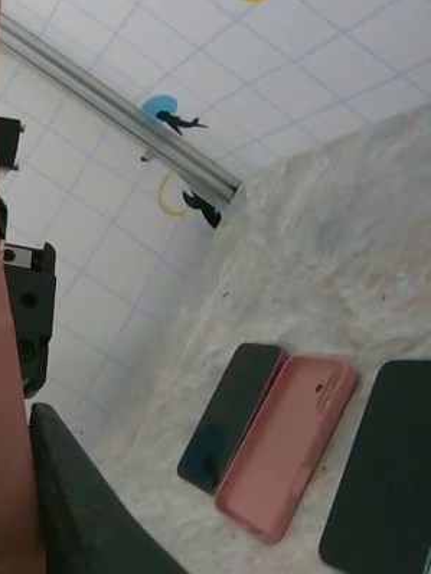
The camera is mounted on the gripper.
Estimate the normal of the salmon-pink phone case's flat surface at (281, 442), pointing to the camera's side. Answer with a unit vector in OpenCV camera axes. x=-0.74, y=-0.53, z=-0.42
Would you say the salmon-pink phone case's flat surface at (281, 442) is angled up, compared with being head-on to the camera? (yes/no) yes
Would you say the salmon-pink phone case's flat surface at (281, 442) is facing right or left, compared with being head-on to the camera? left
